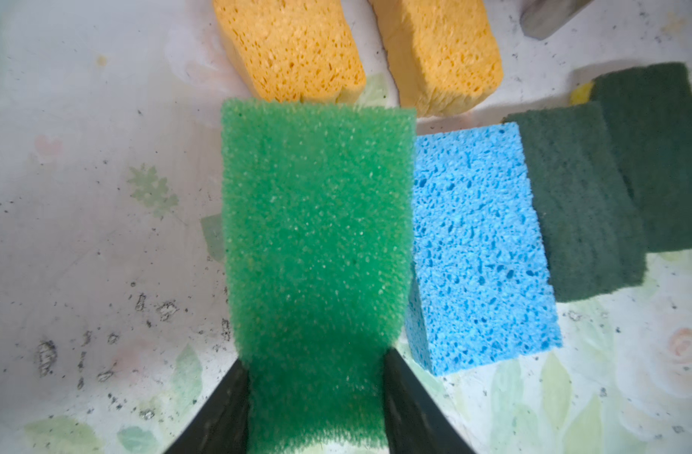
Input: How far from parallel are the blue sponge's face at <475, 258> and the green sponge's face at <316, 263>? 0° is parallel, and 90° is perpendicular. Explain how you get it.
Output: Normal (right, down, forward): (0.18, -0.04, -0.98)
Other normal: (0.25, 0.00, -0.97)
Result: 5°
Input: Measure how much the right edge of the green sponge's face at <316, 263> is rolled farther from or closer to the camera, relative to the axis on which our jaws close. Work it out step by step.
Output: Normal (right, down, forward): (0.25, 0.00, -0.97)
Line between the fingertips: (0.99, -0.01, 0.11)
Result: 8° farther from the camera
